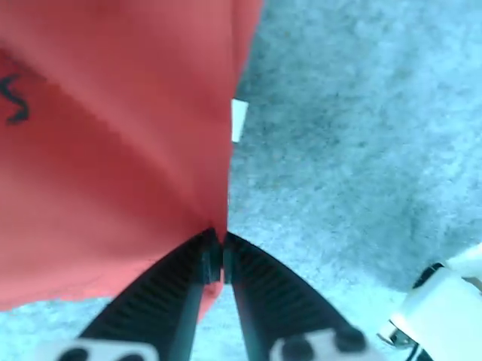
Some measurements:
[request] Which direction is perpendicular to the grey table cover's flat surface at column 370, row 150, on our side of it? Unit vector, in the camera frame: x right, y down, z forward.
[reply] x=0.30, y=0.51, z=-0.80
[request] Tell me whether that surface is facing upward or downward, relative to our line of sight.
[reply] Down.
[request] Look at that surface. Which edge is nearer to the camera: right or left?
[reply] Left.
